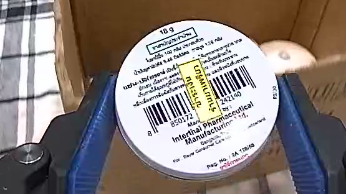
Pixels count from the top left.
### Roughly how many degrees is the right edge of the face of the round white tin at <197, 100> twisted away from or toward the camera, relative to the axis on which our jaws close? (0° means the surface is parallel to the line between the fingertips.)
Away by 3 deg

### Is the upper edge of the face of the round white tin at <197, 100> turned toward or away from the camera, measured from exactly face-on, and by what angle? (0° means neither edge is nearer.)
Away by 16 deg

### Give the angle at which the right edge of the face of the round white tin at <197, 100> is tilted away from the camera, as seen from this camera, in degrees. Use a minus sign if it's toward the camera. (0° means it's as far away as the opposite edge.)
4

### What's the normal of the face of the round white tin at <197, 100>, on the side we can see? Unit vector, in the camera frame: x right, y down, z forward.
[0.01, -0.28, -0.96]

